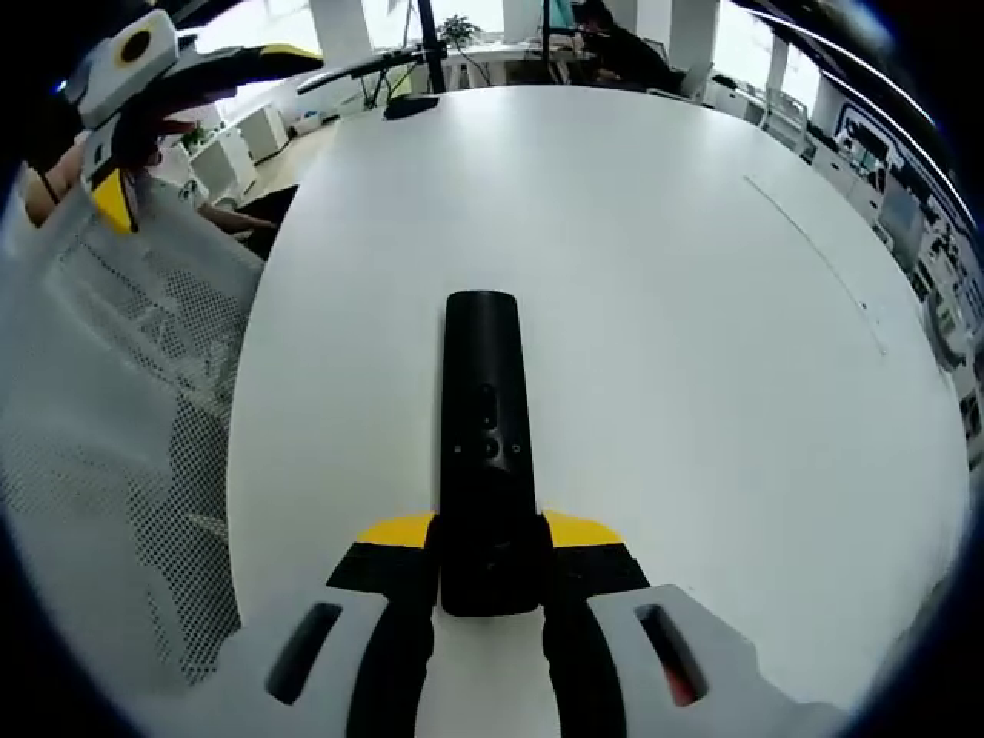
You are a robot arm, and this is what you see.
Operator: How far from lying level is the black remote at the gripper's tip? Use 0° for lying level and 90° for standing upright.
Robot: 0 degrees
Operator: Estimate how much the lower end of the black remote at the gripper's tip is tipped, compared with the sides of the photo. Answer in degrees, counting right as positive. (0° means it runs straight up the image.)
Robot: 3
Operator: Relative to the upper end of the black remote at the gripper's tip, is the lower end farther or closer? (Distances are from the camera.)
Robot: closer
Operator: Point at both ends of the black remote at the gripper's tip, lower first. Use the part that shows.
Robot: (494, 615) and (479, 291)
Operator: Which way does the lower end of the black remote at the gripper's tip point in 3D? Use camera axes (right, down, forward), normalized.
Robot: [0.05, 0.88, -0.48]
